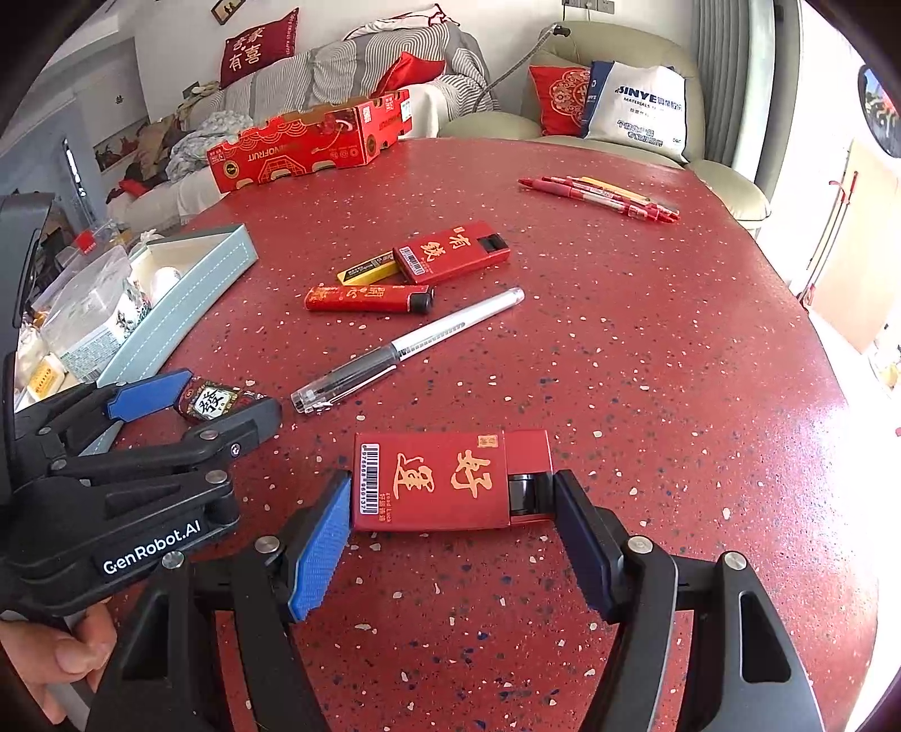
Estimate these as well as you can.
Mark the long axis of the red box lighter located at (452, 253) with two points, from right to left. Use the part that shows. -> (507, 238) and (398, 270)
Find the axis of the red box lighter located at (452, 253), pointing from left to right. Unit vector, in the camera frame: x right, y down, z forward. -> x=0.88, y=-0.37, z=0.28
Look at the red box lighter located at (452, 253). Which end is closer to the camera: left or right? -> left
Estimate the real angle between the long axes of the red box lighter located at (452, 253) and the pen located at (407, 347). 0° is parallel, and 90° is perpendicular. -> 7 degrees
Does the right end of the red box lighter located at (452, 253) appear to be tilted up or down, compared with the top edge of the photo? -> up
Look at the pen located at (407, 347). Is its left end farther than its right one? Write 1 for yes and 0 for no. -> 0
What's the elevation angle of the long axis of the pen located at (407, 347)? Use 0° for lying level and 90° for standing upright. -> 1 degree
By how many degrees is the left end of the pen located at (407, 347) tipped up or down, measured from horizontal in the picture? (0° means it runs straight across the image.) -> down by 27 degrees
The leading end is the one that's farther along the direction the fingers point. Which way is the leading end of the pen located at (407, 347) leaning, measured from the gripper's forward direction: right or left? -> right
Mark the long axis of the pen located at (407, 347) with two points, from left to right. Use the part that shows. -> (295, 408) and (522, 290)
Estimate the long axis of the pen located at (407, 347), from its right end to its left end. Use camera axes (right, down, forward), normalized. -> x=-0.82, y=0.45, z=-0.35
